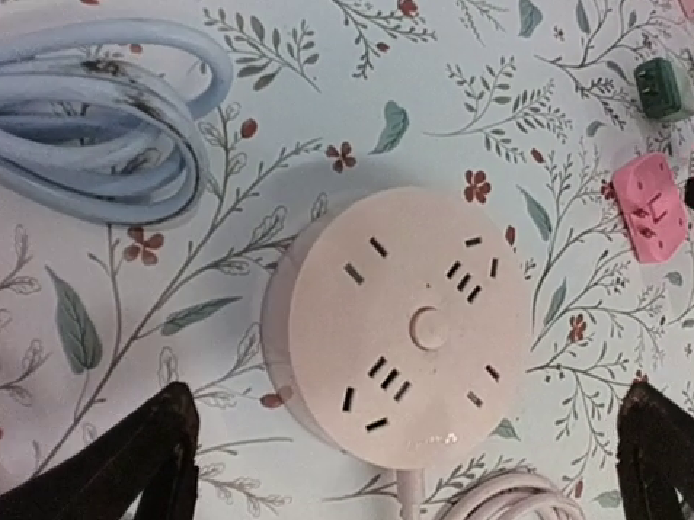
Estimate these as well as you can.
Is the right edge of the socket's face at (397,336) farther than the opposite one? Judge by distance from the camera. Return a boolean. true
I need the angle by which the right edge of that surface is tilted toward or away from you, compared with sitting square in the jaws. 31° away
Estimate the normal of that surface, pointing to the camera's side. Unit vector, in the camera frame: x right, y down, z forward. [0.41, -0.09, -0.91]
